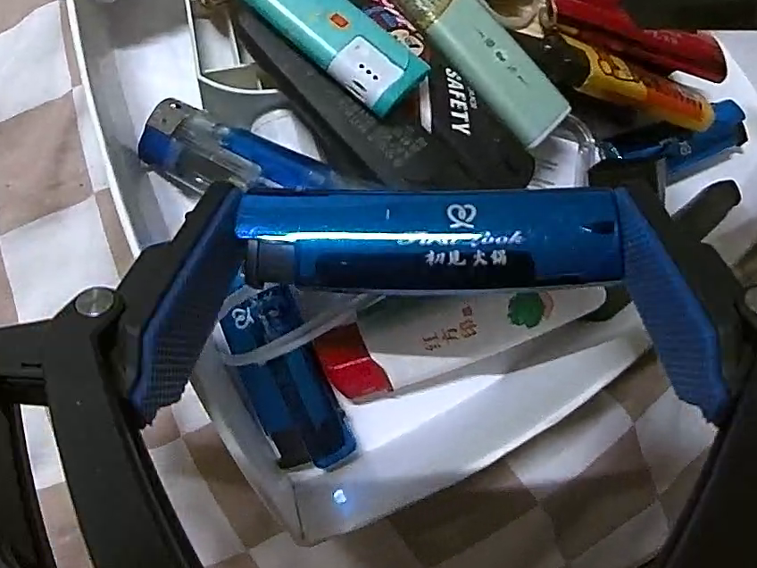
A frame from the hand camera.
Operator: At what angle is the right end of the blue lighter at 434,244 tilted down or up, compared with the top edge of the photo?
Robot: 0°.
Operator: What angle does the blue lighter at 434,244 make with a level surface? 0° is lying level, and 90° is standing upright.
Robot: 15°.
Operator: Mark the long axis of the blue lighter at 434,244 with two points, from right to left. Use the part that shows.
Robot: 632,235 and 236,236
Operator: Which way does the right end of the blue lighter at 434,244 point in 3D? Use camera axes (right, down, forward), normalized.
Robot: x=0.99, y=0.02, z=-0.11
